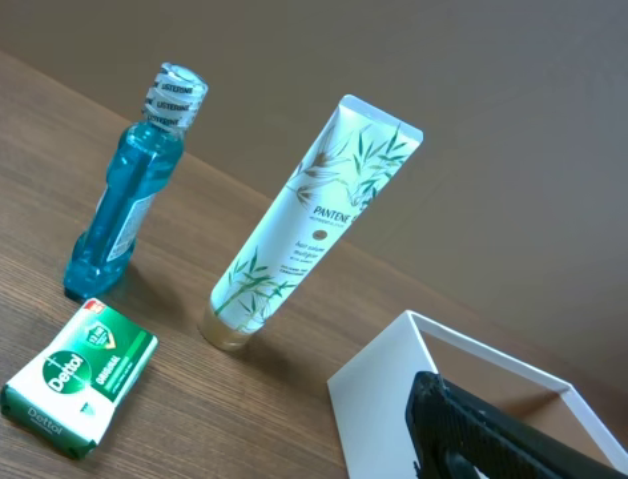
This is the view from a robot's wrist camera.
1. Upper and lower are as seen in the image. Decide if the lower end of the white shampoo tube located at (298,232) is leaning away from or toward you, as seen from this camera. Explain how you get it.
Ends: lower (213,343); upper (390,111)
Axis, upper to lower (right, down, forward): (-0.58, 0.76, 0.29)
Result: away from me
